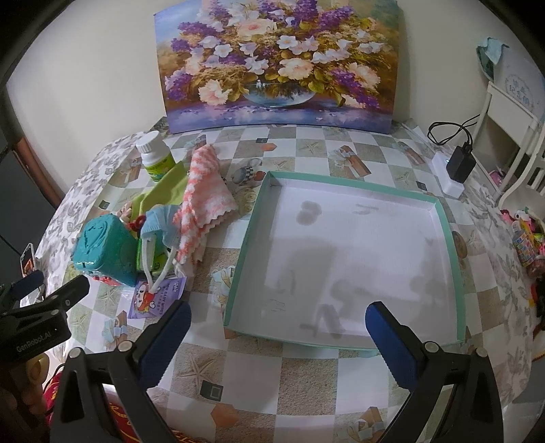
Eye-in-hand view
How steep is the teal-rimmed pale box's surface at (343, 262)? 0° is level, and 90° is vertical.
1°.
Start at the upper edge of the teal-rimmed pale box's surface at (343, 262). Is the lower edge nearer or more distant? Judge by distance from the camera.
Nearer.
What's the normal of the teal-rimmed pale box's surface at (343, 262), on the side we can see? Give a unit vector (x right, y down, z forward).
[-0.07, -0.59, -0.80]
